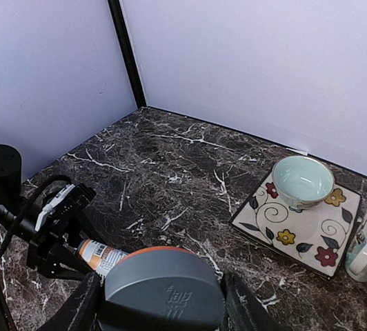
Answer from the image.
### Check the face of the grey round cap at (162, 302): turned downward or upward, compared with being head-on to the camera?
Down

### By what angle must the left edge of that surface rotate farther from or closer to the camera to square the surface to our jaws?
Turn it 6° farther from the camera

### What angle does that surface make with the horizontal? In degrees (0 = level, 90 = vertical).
63°

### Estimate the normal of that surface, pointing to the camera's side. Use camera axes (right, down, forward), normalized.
[0.18, 0.16, -0.97]

